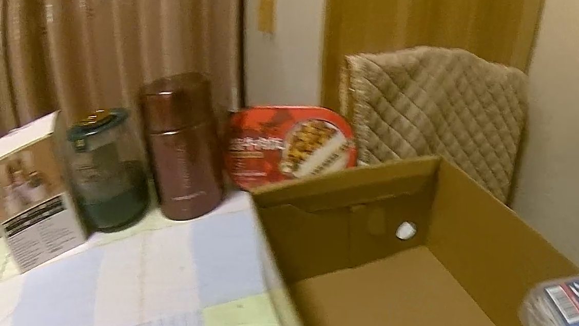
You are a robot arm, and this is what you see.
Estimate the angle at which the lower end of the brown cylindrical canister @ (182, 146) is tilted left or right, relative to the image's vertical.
10 degrees right
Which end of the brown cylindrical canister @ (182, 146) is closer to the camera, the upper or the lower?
upper
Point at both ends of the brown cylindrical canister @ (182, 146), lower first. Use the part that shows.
(197, 216) and (171, 75)
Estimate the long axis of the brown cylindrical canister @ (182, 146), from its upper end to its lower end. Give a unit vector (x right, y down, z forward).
x=0.09, y=0.92, z=0.37
